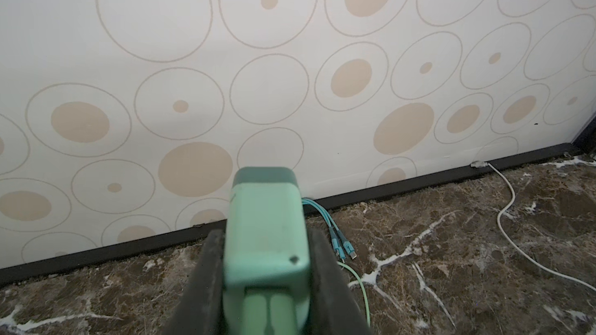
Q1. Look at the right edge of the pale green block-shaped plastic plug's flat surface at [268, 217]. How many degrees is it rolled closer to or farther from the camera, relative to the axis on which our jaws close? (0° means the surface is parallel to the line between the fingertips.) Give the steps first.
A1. Normal (right, down, forward): (0.05, -0.80, -0.60)
Line between the fingertips: (0.99, -0.02, 0.13)
Result: 0 degrees.

